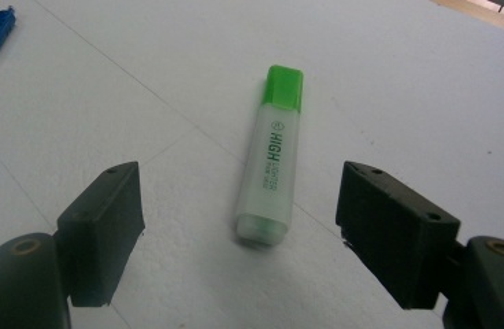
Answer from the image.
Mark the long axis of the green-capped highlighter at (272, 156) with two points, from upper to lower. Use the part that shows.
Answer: (287, 67) and (258, 242)
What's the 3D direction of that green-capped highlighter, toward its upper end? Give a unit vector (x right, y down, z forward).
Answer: (0.17, -0.78, 0.60)
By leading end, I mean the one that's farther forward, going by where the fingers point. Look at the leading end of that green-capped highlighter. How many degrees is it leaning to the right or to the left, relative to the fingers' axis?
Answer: 17° to the right.
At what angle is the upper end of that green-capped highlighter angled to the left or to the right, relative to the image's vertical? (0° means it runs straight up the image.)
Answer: 10° to the right.
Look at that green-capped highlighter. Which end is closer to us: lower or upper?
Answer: The lower end.
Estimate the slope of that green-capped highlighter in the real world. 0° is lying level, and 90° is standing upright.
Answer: 0°.
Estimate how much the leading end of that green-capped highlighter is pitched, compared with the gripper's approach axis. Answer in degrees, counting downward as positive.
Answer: -36
